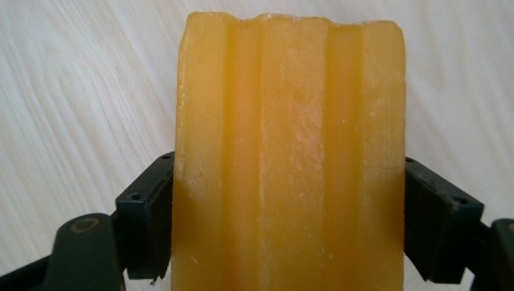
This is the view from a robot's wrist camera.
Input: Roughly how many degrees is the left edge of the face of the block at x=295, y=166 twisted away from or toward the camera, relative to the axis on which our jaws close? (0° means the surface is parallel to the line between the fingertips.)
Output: 1 deg away.
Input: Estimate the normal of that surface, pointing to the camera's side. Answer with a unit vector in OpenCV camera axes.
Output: x=-0.01, y=-0.08, z=-1.00
